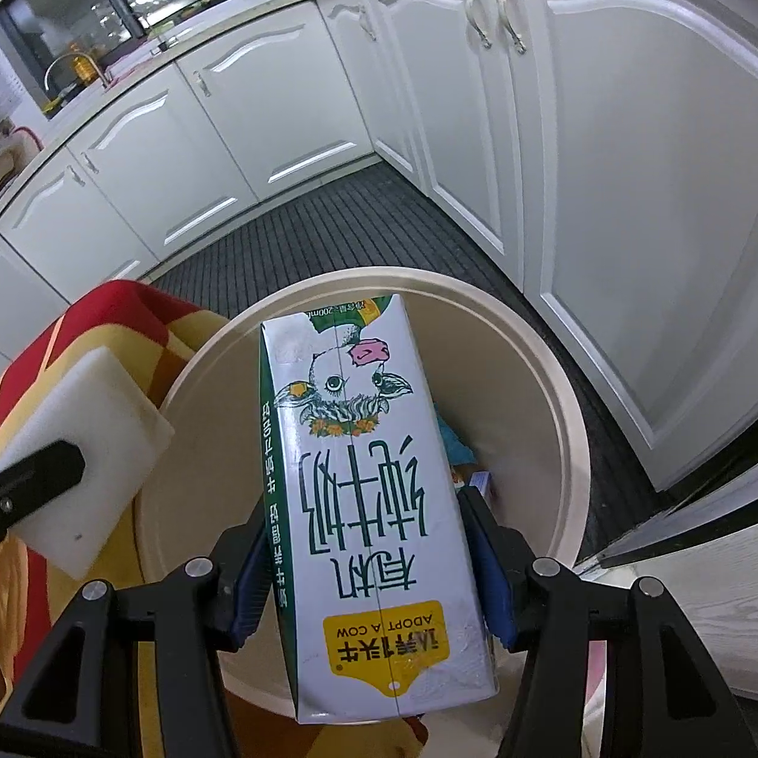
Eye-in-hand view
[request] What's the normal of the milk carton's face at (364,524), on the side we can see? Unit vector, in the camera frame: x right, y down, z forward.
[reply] [-0.05, -0.51, -0.86]
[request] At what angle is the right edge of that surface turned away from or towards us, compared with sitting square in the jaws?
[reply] 5 deg towards.
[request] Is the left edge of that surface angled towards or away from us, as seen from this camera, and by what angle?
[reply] 5 deg away.
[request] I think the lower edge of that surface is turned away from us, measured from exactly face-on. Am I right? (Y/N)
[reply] N
